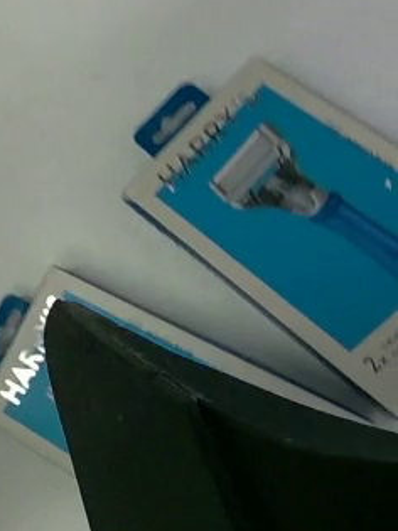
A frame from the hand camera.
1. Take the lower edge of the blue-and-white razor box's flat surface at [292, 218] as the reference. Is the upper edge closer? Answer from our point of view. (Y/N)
N
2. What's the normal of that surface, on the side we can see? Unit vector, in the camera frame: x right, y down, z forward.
[-0.01, -0.10, -1.00]
